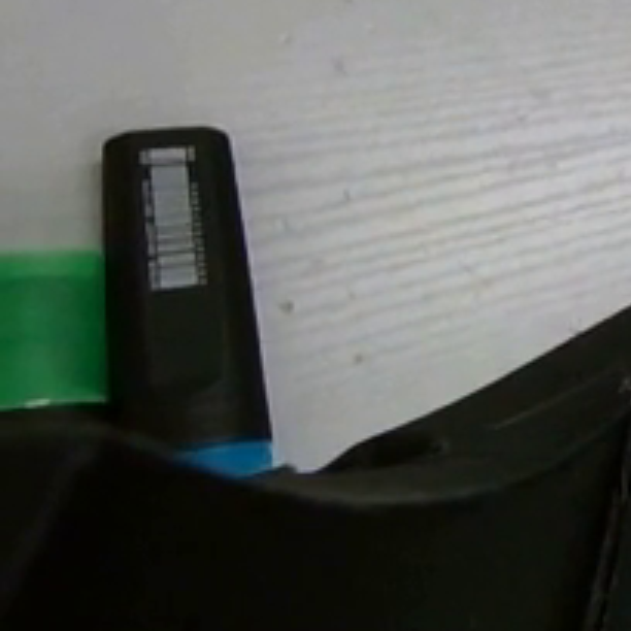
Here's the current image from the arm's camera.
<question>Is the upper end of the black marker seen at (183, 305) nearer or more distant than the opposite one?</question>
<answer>more distant</answer>
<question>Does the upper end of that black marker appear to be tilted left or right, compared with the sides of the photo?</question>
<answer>left</answer>
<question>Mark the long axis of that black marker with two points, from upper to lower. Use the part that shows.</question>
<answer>(156, 129) and (211, 484)</answer>
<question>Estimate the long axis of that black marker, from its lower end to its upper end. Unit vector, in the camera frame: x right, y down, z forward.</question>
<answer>[-0.20, -0.94, 0.28]</answer>
